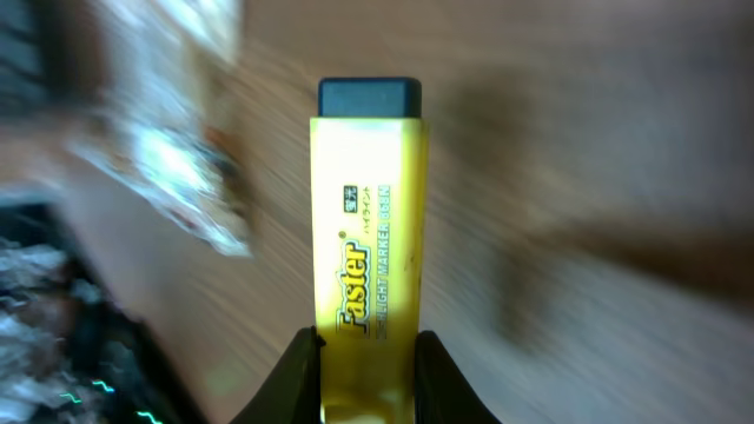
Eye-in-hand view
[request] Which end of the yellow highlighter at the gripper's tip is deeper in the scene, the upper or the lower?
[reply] Lower.
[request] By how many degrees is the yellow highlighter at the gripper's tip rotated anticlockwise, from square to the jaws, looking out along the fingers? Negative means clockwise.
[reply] 0
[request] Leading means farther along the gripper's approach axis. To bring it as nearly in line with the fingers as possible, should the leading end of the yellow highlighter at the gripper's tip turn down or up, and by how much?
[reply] Turn it 74 degrees down.
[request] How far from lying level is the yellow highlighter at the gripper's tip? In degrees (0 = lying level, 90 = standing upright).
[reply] 6 degrees.
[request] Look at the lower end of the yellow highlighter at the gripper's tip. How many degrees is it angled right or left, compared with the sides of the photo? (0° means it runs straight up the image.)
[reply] 0 degrees.
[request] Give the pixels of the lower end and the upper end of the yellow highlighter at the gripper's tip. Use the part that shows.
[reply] x=368, y=423 and x=366, y=77
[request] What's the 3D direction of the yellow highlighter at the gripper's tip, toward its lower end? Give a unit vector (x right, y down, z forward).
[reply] (0.00, 0.99, 0.16)
